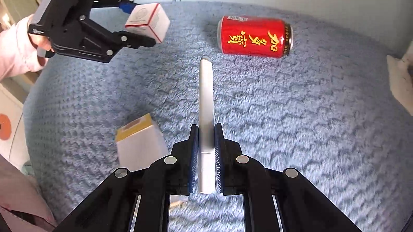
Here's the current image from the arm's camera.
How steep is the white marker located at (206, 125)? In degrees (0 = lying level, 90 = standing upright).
5°
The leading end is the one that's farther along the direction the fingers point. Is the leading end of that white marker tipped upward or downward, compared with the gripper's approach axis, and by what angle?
Upward by 48°
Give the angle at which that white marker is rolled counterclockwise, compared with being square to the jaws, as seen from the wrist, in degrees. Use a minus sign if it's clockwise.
1
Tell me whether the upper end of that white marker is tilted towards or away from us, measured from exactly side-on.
Away from us
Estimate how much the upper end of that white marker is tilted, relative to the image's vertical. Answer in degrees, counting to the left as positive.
1
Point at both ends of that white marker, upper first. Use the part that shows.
(205, 56) and (207, 194)
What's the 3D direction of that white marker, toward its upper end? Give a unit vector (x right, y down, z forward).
[-0.01, -0.95, 0.32]
